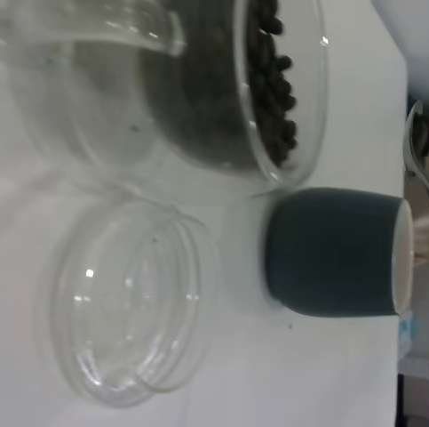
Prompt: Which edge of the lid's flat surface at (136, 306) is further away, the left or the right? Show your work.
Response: Normal (right, down, forward): x=0.87, y=0.04, z=-0.49
Result: right

